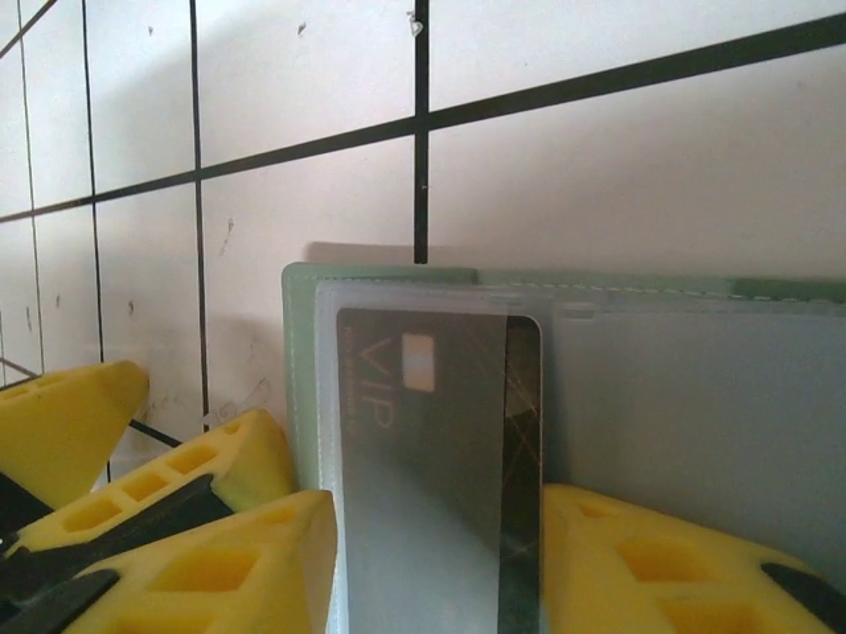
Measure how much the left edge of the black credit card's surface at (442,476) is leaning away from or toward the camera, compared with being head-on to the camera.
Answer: 39 degrees away.
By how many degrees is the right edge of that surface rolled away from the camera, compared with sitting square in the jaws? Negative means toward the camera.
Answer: -38
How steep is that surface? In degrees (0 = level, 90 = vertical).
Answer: 1 degree.
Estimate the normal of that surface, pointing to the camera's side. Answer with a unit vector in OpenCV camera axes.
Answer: [-0.63, 0.06, -0.78]
